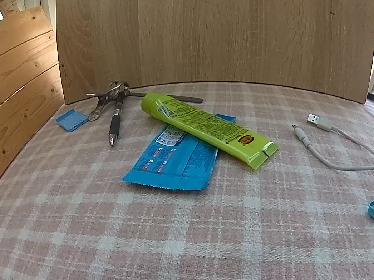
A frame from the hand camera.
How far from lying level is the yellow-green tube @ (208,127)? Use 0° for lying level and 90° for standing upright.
6°
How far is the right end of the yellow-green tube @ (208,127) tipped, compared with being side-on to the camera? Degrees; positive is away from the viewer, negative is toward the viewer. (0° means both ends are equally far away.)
-34
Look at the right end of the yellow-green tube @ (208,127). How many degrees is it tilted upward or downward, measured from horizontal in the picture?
Downward by 25°
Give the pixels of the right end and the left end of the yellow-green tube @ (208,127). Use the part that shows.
(271,160) and (142,100)
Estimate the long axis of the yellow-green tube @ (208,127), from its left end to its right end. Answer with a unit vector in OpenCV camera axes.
x=0.74, y=0.39, z=-0.55
